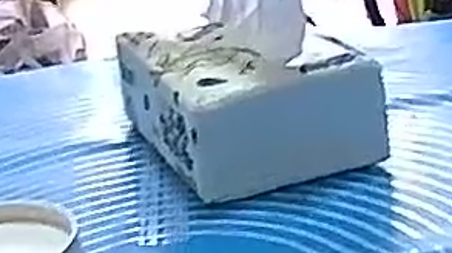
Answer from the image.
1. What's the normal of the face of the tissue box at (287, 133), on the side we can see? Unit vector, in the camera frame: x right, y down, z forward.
[0.31, 0.22, -0.92]
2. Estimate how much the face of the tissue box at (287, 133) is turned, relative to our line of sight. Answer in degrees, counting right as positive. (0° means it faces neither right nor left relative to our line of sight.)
22
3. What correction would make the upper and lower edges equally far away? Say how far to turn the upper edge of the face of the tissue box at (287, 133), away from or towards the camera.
turn it away from the camera by 14°
